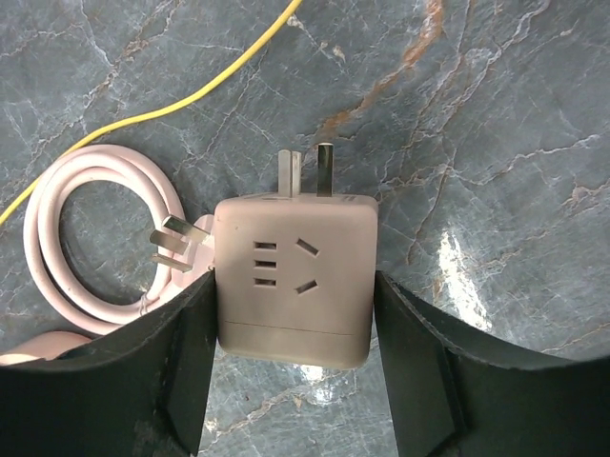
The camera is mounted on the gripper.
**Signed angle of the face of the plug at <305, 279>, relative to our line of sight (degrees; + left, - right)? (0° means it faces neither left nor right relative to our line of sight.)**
10

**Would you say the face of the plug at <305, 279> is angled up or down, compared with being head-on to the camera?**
Down.

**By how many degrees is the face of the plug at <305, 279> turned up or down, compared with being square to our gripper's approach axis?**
Up by 42 deg.

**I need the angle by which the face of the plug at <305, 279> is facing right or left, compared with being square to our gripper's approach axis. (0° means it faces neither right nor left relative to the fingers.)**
Left by 14 deg.

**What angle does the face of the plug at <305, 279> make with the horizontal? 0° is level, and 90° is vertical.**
3 deg.

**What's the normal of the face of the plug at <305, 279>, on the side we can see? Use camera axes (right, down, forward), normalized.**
[-0.17, 0.12, -0.98]

